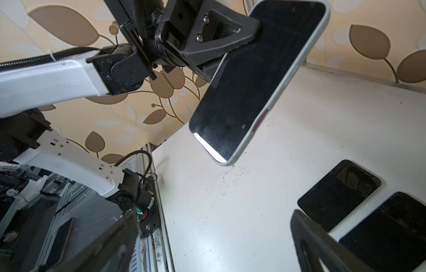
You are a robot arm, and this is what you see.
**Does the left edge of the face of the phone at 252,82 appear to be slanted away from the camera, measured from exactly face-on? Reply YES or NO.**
YES

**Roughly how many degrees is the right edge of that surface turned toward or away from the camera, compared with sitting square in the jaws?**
Toward the camera by 37 deg

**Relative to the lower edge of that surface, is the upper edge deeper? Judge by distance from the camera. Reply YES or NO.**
YES

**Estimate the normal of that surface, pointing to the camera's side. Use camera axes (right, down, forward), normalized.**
[-0.60, -0.19, -0.77]

